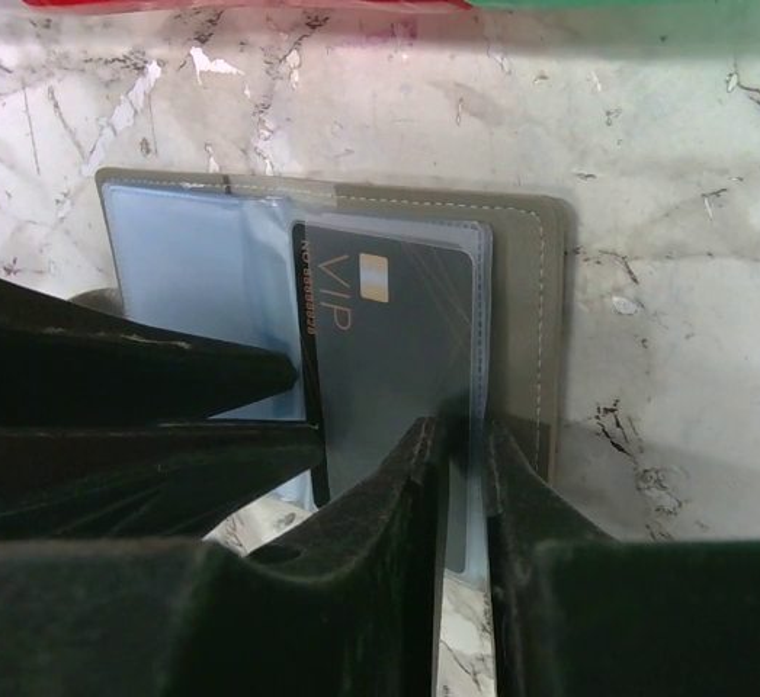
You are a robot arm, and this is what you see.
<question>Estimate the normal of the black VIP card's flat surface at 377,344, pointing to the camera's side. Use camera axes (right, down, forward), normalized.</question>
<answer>(-0.58, 0.33, -0.75)</answer>
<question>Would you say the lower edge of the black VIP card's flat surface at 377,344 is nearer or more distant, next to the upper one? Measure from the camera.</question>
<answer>More distant.</answer>
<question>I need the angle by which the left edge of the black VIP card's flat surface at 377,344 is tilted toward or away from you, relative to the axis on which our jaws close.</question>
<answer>Away from me by 26 degrees.</answer>
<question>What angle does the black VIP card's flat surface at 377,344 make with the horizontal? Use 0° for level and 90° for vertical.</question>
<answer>4 degrees.</answer>
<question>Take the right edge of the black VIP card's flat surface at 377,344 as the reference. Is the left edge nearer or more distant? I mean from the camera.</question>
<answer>More distant.</answer>
